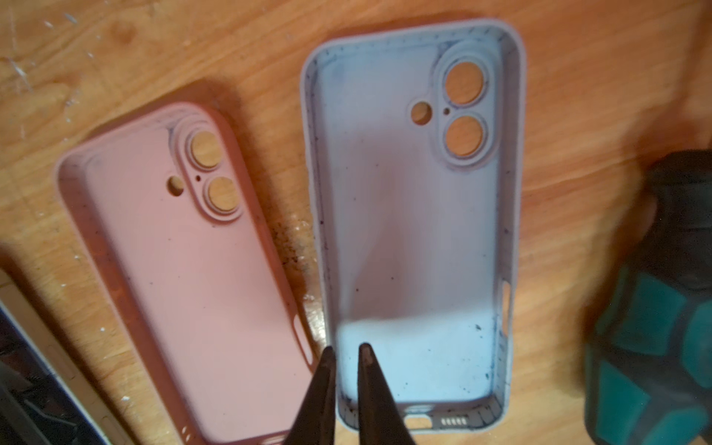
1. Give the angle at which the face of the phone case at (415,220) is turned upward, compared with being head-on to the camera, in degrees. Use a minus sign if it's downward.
-13
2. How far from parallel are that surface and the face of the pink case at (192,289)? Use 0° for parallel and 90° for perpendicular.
1 degree
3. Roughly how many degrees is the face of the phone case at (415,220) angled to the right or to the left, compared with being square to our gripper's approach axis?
To the left by 3 degrees
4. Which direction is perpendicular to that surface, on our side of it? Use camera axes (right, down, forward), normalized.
x=-0.01, y=0.22, z=-0.97
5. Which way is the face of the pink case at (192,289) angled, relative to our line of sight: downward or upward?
Downward
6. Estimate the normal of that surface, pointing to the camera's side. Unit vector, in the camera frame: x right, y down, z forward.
x=-0.02, y=0.23, z=-0.97
